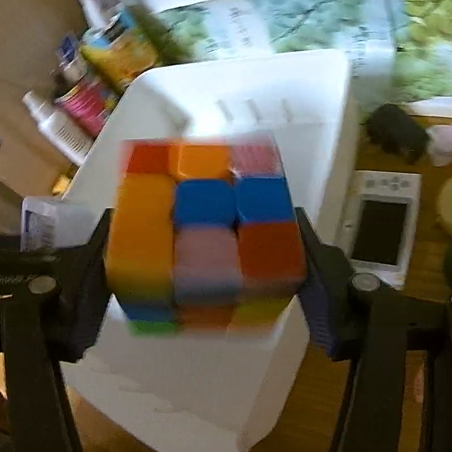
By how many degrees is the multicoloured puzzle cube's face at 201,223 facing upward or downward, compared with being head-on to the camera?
Up by 32 degrees
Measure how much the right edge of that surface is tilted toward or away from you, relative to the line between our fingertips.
Toward by 1 degree
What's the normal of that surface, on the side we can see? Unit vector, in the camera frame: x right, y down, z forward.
[0.03, -0.53, -0.85]
